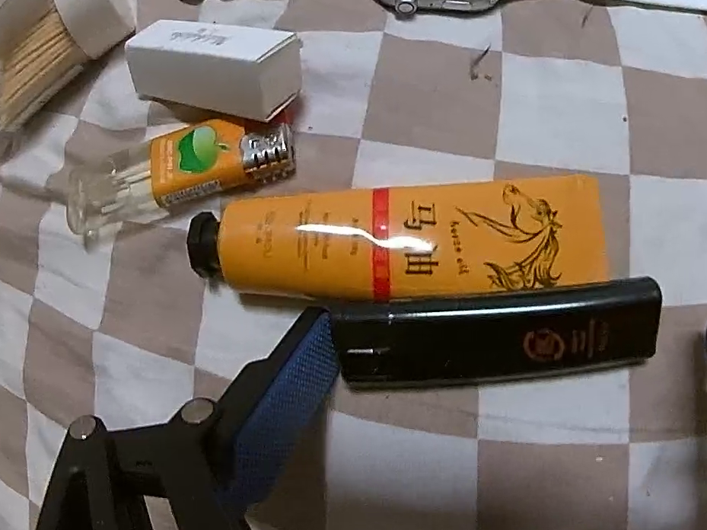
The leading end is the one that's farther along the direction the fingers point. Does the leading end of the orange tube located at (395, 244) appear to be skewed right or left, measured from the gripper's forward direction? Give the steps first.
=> Ends: right (604, 229); left (188, 251)
Axis, left to right (right, down, forward): [1.00, -0.06, -0.06]
Fingers: [0.32, -0.43, 0.84]
Result: right
